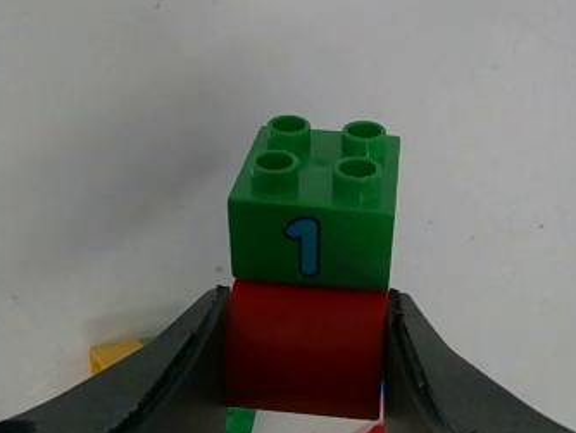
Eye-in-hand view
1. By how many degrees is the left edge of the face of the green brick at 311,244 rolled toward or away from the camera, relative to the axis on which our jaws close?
6° away from the camera.
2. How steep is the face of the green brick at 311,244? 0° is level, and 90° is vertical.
47°.
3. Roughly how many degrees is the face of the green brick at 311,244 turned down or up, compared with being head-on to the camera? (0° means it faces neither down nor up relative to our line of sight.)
35° down.
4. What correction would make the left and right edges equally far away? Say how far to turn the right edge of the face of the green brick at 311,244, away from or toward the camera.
Turn it 11° away from the camera.
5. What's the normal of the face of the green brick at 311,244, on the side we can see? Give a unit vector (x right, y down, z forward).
[-0.18, 0.54, -0.82]
